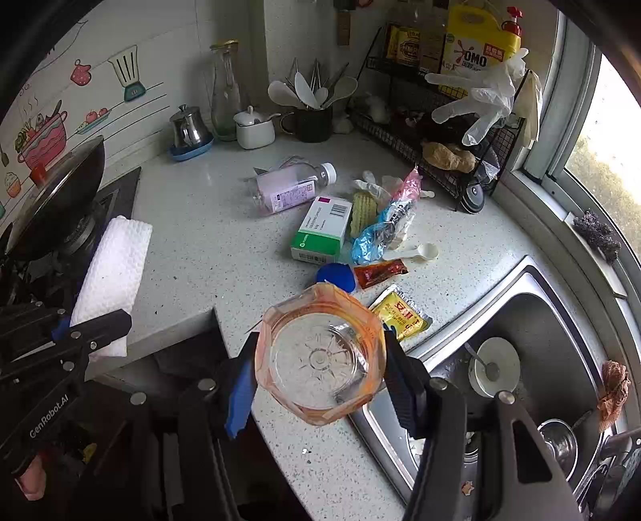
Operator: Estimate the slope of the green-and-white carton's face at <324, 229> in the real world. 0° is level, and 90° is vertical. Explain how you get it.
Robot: Normal (right, down, forward): [0.00, -0.62, -0.78]
Up: [0.01, -0.60, -0.80]
Result: 2 deg
